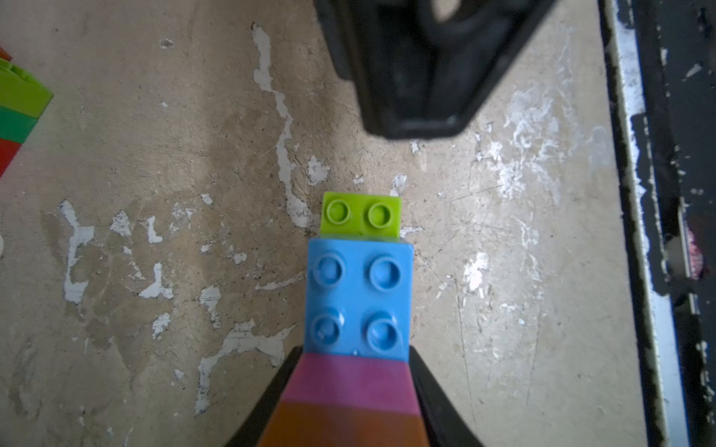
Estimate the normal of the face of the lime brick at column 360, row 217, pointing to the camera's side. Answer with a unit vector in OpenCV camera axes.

(-0.04, -0.15, -0.99)

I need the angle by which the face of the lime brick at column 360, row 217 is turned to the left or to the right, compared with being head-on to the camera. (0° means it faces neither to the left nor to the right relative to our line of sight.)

2° left

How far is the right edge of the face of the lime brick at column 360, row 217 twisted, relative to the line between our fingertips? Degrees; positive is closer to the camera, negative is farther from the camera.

3

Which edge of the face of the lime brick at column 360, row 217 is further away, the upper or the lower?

Upper

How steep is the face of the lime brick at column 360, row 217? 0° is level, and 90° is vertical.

7°

